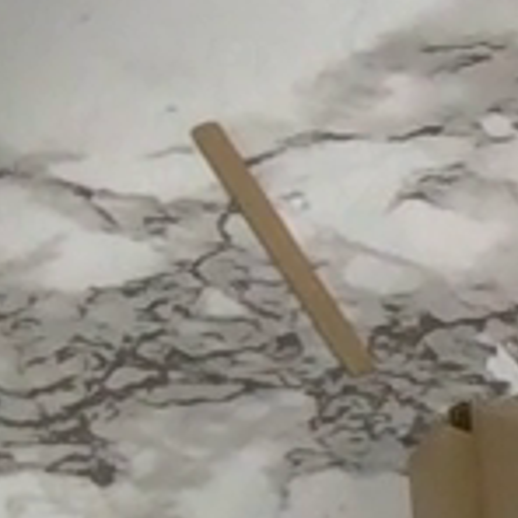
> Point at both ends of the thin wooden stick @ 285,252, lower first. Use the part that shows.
365,374 and 201,123
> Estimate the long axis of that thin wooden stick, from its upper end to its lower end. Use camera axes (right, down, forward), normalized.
[0.50, 0.84, -0.21]
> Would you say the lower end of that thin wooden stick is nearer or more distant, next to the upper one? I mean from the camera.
nearer
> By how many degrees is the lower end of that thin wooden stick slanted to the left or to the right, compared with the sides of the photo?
33 deg to the right
